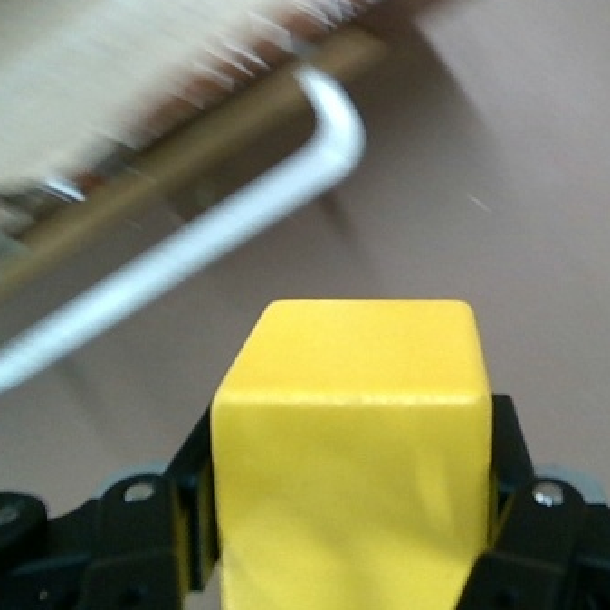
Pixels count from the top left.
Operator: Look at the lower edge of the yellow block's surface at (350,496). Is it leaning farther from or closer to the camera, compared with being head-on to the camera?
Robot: farther from the camera
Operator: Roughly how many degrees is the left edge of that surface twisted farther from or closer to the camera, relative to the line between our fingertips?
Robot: 0 degrees
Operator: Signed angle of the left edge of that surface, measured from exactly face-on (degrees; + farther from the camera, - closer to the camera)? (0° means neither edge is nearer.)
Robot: 5
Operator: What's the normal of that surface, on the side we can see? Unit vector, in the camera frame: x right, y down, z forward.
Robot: (-0.14, 0.27, -0.95)
